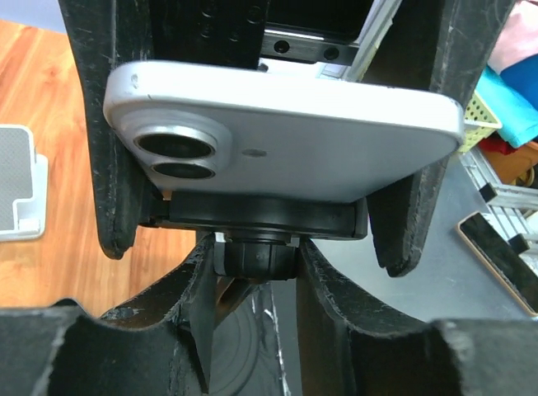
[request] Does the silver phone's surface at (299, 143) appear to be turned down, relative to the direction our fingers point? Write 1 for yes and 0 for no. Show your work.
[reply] Normal (right, down, forward): x=-0.05, y=0.97, z=-0.25
Fingers: x=-0.01, y=-0.77, z=0.64
Result: 1
